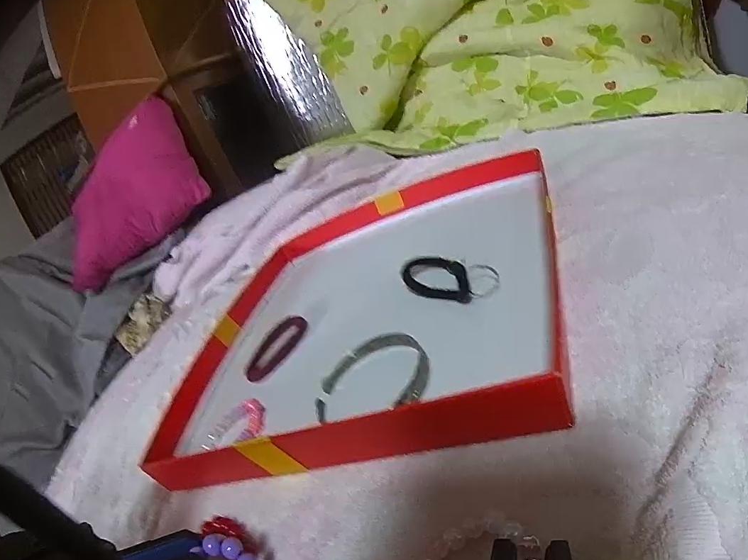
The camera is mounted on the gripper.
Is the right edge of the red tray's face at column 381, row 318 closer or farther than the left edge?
Closer
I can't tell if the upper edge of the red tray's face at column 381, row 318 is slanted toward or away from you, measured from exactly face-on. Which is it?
Away
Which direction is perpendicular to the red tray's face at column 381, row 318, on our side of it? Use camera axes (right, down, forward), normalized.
(-0.47, -0.79, -0.40)
